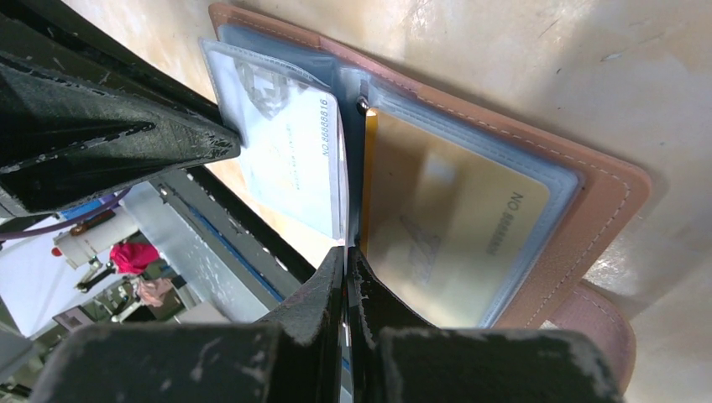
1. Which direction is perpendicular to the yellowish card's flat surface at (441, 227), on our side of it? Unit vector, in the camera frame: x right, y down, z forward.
(-0.64, 0.55, -0.54)
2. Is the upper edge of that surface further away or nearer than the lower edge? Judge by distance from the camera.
Nearer
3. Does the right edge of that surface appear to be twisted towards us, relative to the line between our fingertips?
Yep
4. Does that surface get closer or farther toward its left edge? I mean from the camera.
Farther
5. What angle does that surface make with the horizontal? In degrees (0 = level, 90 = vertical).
3°
